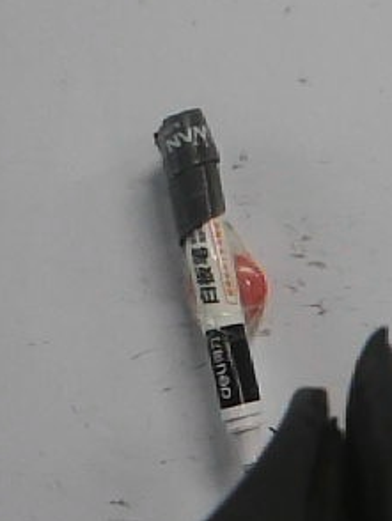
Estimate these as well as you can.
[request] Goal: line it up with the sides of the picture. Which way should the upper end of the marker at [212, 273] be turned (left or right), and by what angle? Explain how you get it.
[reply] Ends: upper [177, 111]; lower [245, 435]
Result: Turn it 12° right
